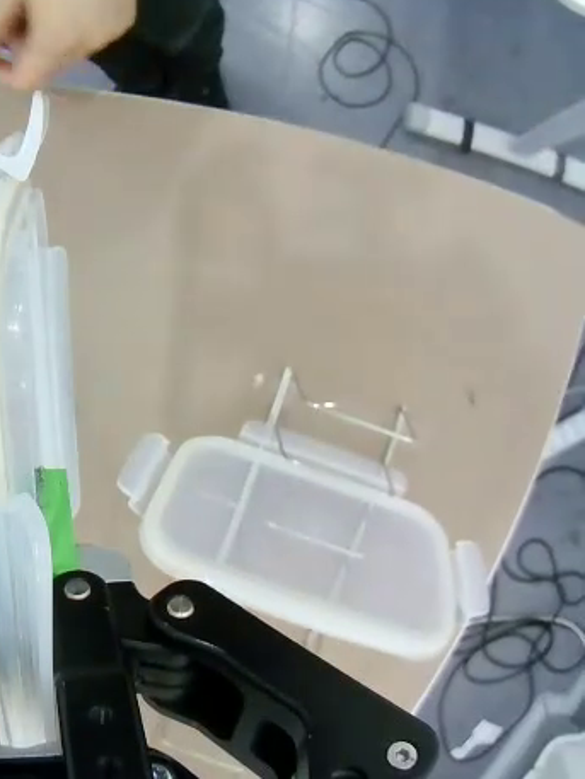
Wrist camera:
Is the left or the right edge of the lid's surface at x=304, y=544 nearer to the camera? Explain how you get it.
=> Normal (right, down, forward): x=0.31, y=-0.87, z=-0.37
Result: The left edge.
